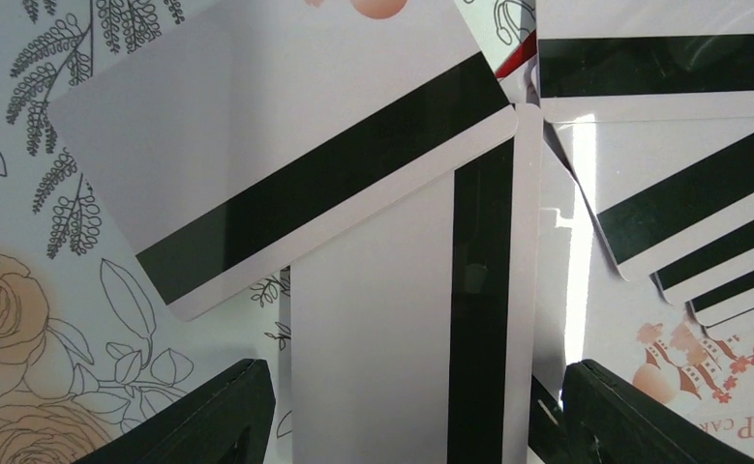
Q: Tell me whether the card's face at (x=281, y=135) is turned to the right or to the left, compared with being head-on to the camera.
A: Left
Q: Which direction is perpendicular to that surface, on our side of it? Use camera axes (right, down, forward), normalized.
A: (-0.09, 0.07, -0.99)
